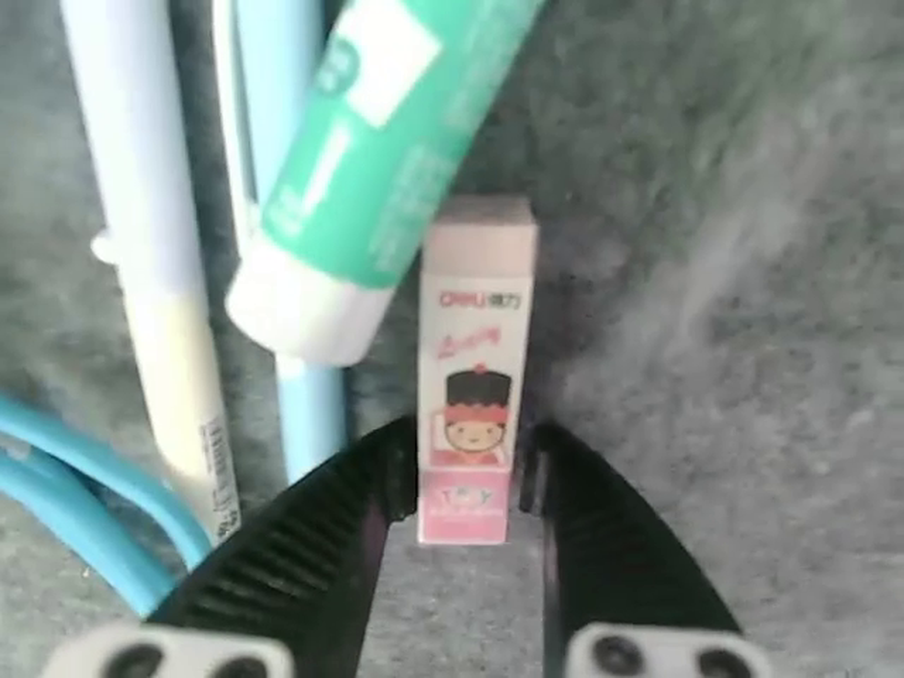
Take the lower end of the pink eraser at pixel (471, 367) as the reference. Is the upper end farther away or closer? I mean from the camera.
Closer
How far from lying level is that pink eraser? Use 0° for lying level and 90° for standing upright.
2°
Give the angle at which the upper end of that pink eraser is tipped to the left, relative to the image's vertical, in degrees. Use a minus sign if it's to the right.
-4
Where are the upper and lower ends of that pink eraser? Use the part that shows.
(483, 194) and (458, 545)
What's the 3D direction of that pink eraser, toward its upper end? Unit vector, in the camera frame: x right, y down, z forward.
x=0.04, y=-0.85, z=-0.52
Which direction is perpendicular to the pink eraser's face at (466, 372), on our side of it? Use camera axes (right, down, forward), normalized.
x=-0.06, y=0.52, z=-0.85
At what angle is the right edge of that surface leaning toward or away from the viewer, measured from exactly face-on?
Toward by 3°
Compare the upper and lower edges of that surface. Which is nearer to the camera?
Upper
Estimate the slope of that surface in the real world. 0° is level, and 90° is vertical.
2°
